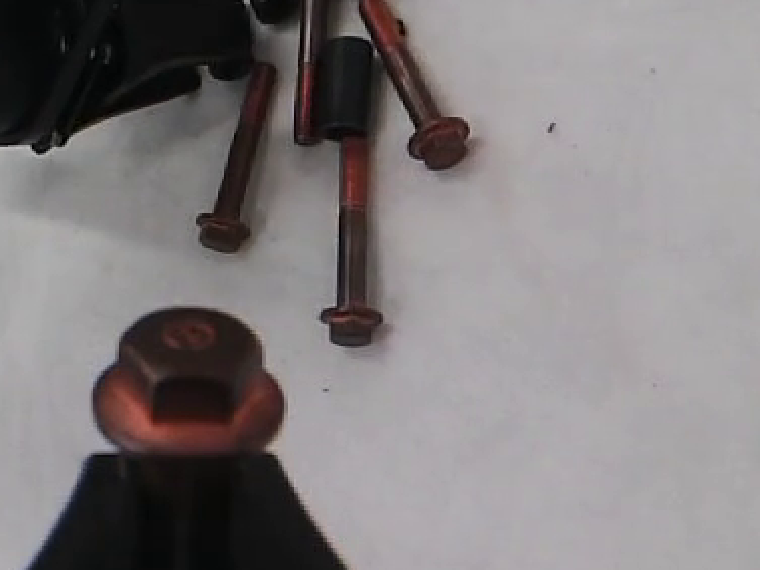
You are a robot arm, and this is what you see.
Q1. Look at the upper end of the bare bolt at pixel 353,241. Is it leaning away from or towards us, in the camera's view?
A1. Away from us

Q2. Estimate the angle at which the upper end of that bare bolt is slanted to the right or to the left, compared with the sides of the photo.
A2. To the right by 1°

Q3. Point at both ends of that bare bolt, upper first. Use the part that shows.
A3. 355,135 and 351,346

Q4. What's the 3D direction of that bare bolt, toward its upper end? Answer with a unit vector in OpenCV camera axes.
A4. x=0.01, y=-0.94, z=0.33

